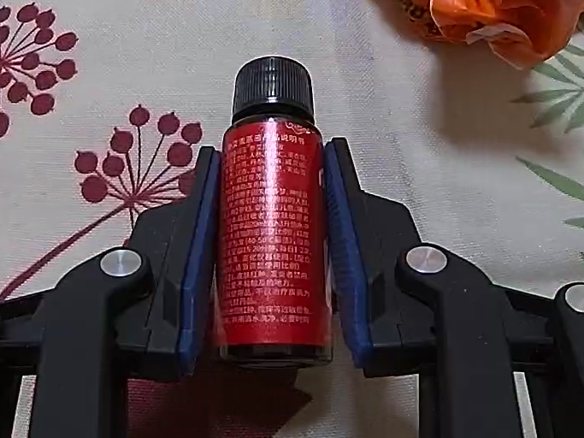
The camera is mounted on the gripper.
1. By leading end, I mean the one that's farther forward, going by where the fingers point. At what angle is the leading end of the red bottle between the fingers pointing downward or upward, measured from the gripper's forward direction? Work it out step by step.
Ends: upper (273, 56); lower (275, 366)
Axis, lower to upper (right, down, forward): [-0.02, -0.94, 0.35]
Fingers: [-0.05, -0.58, 0.81]
Result: 34 deg up
